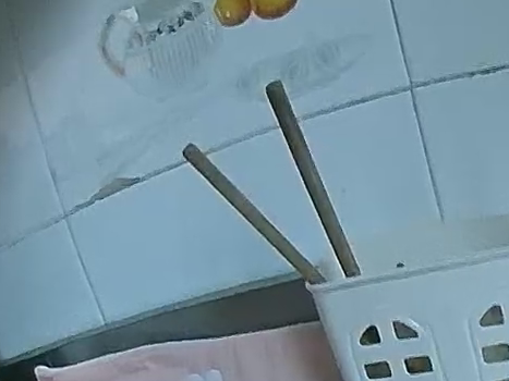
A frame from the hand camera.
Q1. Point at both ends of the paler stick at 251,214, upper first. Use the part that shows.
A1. 185,146 and 319,282

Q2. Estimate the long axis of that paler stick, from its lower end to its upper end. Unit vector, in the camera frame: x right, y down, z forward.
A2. (-0.68, -0.70, -0.22)

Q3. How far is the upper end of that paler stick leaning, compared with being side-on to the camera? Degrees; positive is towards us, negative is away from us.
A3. 14

